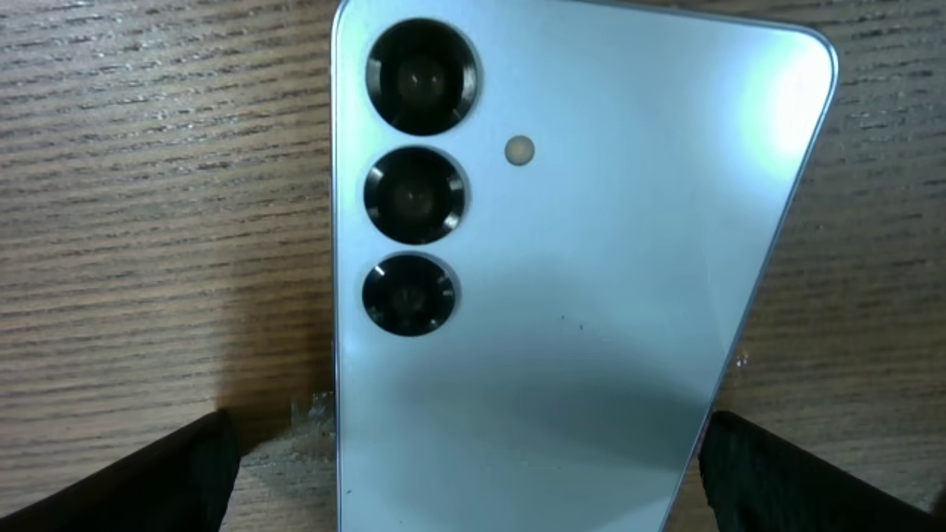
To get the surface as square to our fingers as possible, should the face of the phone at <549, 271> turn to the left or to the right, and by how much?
Turn it 2 deg left
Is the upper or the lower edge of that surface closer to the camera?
Upper
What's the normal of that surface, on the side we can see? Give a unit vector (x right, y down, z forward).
[0.04, 0.39, -0.92]
